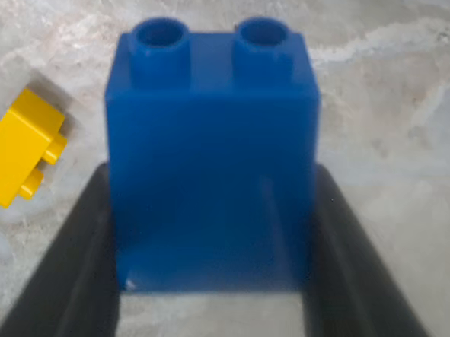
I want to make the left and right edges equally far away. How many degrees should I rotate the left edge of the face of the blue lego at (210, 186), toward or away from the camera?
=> turn it away from the camera by 1°
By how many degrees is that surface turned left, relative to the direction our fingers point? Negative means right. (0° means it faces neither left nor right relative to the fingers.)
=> 0
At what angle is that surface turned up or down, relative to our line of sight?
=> down by 44°
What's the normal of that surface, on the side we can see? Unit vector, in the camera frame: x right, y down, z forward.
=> x=0.04, y=0.68, z=-0.74
